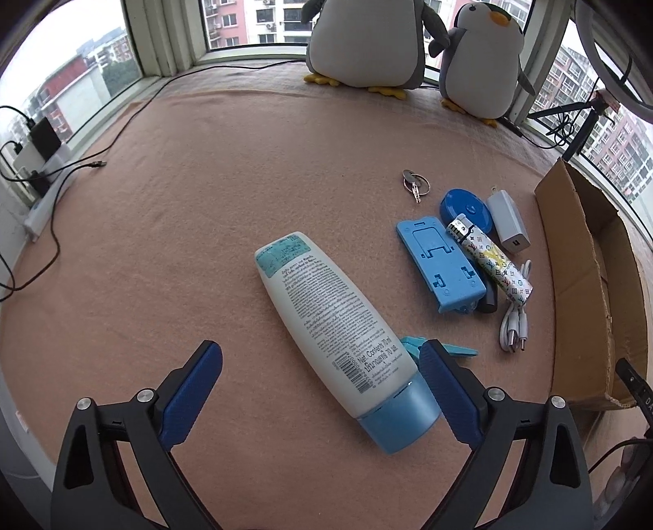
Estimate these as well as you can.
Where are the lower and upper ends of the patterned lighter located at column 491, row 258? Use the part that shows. column 527, row 300 and column 452, row 220
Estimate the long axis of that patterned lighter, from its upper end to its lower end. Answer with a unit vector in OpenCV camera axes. (0.58, 0.69, -0.42)
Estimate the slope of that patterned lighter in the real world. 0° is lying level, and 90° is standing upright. 6 degrees.
